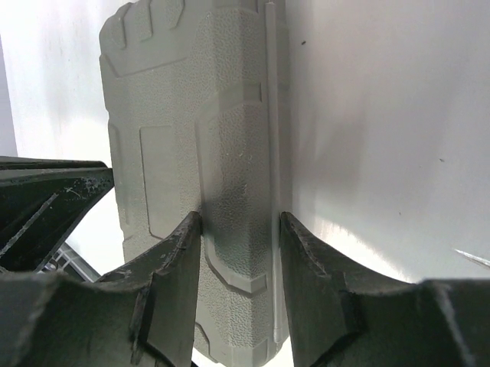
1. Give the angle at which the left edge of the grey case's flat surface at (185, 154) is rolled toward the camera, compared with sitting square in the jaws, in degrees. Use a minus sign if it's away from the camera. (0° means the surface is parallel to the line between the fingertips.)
-40
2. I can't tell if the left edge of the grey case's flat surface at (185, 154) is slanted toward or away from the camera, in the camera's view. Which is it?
Away.
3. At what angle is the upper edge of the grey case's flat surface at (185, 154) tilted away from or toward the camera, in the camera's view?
Toward by 6°.
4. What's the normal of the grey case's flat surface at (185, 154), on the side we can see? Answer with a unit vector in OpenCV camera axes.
x=-0.64, y=0.13, z=-0.76
